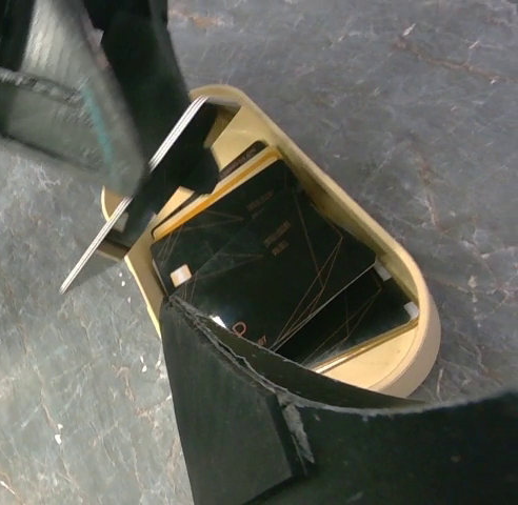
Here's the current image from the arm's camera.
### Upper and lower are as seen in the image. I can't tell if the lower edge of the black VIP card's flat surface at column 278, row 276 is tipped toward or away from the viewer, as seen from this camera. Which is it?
Toward.

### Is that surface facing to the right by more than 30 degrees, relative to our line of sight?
No.

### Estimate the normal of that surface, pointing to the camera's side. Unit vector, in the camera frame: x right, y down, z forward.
(-0.33, -0.27, -0.91)

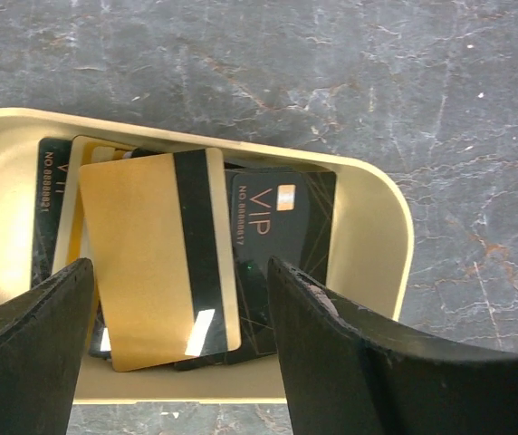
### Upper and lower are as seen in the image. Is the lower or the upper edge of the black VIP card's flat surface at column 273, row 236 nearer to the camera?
Upper.

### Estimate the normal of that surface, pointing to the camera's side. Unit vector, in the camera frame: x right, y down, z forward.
(0.58, 0.20, -0.79)

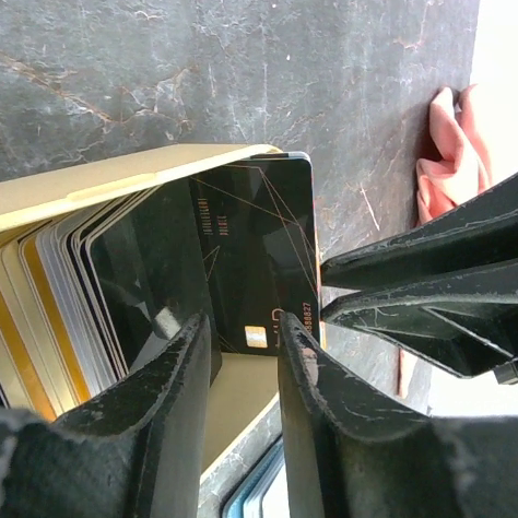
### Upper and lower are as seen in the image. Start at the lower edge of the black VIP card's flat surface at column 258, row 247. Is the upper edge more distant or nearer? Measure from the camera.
Nearer.

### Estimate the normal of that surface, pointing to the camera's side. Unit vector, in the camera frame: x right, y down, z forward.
(-0.35, 0.43, -0.83)

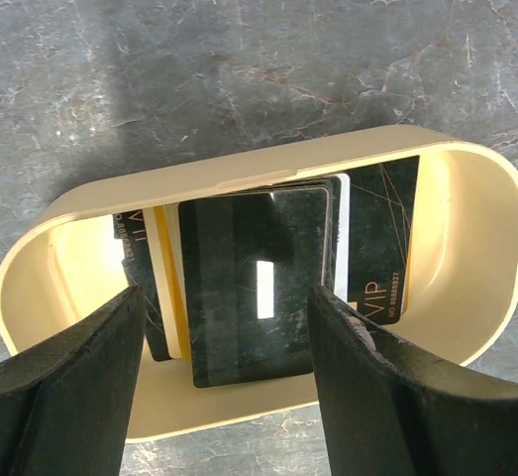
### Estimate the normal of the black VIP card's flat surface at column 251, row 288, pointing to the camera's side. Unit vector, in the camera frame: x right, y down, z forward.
(0.15, 0.42, -0.89)

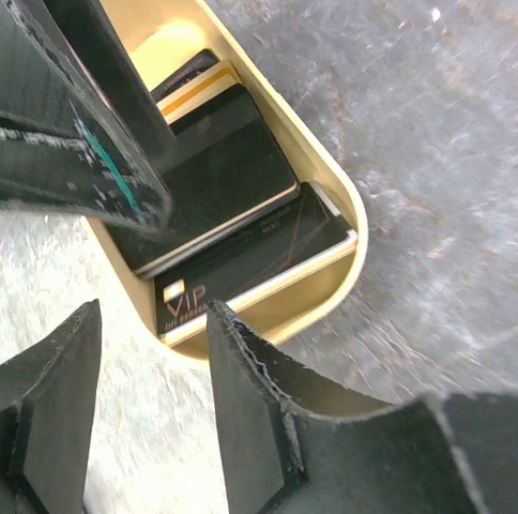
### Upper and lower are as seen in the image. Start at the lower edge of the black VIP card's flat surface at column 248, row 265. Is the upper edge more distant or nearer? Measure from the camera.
More distant.

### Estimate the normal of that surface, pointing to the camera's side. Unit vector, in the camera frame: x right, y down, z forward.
(-0.43, -0.69, -0.59)

